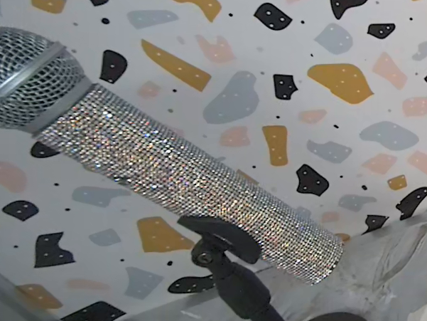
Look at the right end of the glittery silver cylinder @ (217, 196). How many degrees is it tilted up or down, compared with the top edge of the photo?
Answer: 28 degrees down.
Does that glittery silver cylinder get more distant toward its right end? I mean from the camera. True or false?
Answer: True.
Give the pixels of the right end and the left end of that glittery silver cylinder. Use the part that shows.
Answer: (338, 260) and (62, 113)
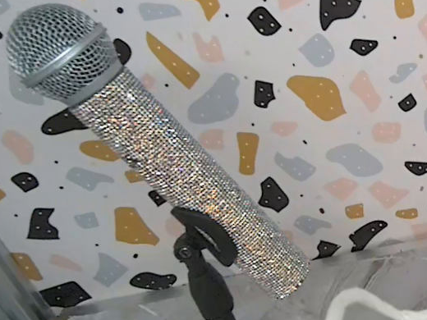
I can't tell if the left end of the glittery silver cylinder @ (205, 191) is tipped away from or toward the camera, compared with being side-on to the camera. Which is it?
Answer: Toward the camera.
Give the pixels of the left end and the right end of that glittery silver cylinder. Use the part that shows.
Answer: (95, 87) and (302, 282)
